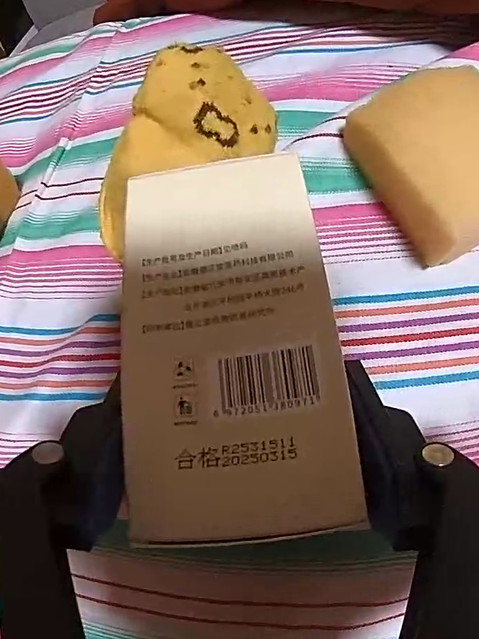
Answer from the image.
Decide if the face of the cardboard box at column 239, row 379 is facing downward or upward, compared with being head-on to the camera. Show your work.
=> Normal (right, down, forward): x=-0.12, y=-0.34, z=-0.93
Result: up
